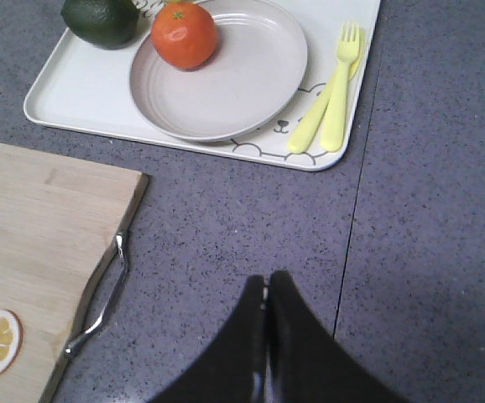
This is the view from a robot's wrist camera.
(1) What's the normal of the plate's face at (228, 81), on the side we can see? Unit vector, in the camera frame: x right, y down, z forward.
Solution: [-0.20, -0.41, -0.89]
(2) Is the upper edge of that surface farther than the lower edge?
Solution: yes
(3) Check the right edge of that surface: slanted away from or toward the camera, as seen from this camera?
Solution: toward
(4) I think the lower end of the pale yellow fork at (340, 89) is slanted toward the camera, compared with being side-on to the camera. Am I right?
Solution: yes
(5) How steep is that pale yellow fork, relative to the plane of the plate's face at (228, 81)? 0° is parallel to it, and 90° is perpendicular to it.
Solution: 1 deg
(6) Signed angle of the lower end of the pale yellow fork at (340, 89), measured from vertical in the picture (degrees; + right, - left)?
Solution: -10
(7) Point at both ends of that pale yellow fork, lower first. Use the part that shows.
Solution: (329, 151) and (352, 22)
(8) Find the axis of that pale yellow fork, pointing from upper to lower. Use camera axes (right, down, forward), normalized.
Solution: [-0.23, 0.91, -0.34]
